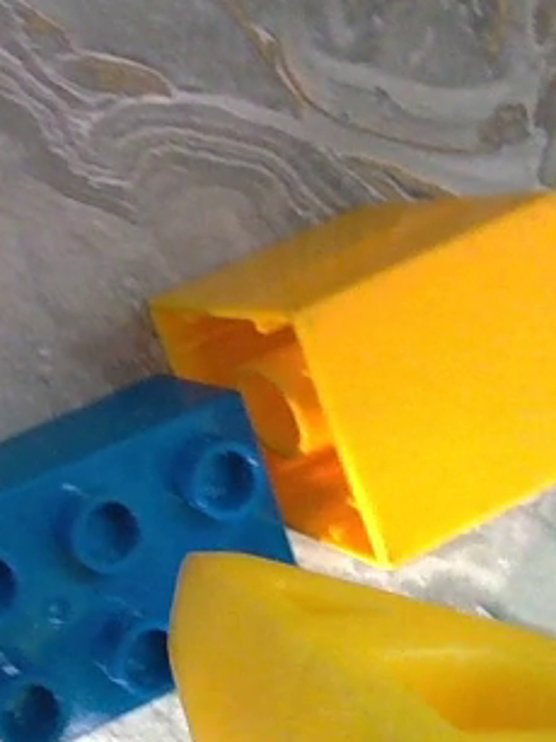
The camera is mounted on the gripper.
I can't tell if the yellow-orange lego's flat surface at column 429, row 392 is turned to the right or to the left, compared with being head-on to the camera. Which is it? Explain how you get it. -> Normal (right, down, forward): x=0.59, y=0.09, z=-0.80
Result: right
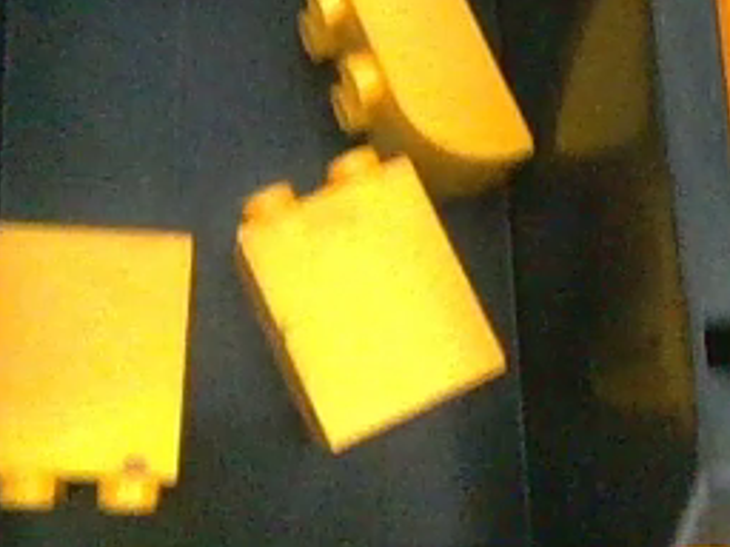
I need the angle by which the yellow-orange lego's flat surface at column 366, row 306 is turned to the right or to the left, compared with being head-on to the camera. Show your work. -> Normal (right, down, forward): x=0.12, y=-0.15, z=-0.98
Result: 7 degrees right
